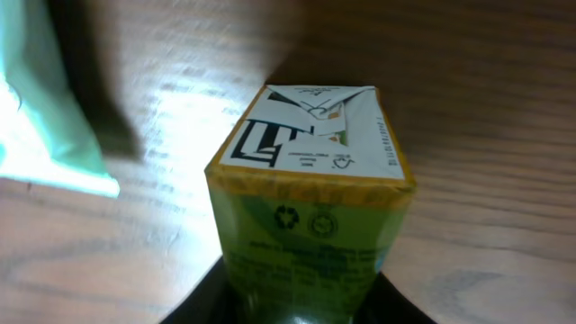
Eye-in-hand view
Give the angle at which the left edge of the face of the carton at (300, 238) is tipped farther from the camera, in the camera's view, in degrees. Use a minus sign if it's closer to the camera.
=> 7
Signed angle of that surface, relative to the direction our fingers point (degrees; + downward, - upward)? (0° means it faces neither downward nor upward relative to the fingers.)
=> 2
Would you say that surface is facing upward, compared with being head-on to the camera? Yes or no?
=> No
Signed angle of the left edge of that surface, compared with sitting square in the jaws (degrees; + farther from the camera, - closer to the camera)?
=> 7
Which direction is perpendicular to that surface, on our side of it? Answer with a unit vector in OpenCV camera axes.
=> x=-0.13, y=0.45, z=-0.88
